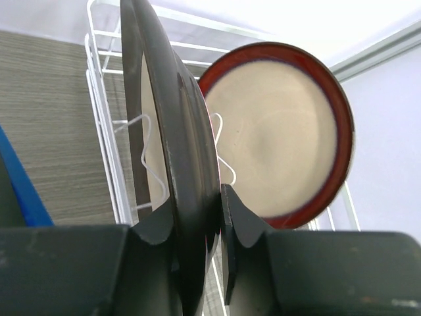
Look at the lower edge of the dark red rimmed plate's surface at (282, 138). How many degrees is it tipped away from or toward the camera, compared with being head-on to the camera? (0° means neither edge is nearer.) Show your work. Normal (right, down, forward): [-0.62, 0.06, -0.78]
Result: 0°
